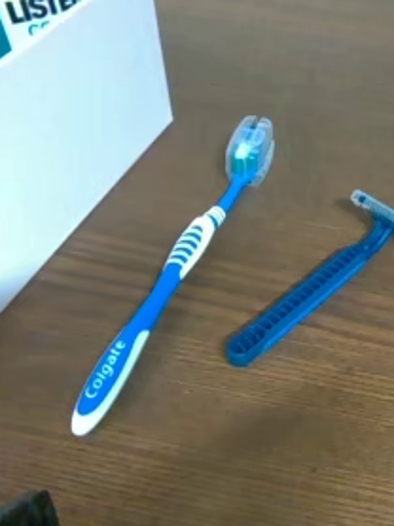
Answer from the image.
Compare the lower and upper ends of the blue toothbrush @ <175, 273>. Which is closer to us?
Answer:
lower
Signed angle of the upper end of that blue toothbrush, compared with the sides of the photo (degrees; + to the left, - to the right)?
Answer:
-34
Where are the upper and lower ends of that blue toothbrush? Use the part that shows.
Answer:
<274, 124> and <70, 432>
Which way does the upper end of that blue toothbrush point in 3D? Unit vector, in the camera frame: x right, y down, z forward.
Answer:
[0.43, -0.68, 0.60]
